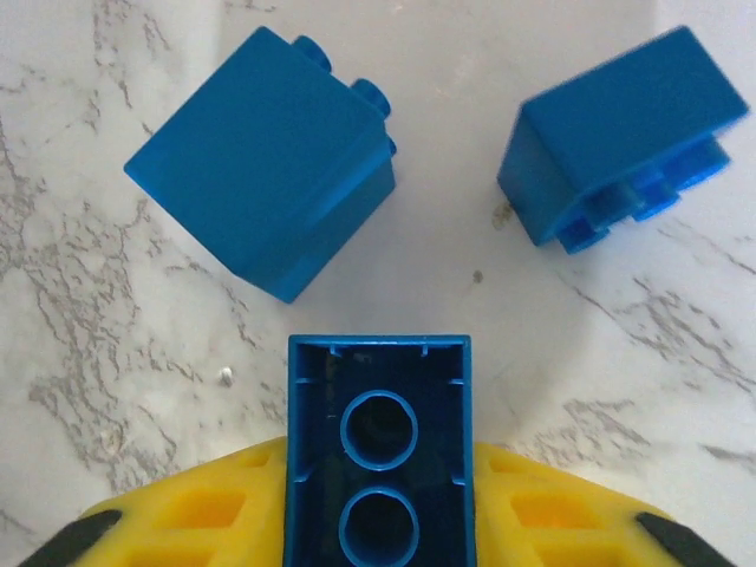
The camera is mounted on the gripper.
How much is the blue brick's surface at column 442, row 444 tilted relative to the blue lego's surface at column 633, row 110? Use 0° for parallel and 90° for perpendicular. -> 2 deg
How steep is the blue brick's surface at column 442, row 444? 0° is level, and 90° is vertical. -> 3 deg
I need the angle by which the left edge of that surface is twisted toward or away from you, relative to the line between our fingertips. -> 9 deg away from me
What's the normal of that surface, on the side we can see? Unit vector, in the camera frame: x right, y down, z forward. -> x=-0.16, y=-0.23, z=-0.96
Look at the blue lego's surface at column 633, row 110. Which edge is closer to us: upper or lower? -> the lower edge
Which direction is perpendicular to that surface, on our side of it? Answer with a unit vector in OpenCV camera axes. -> x=-0.13, y=-0.22, z=-0.97
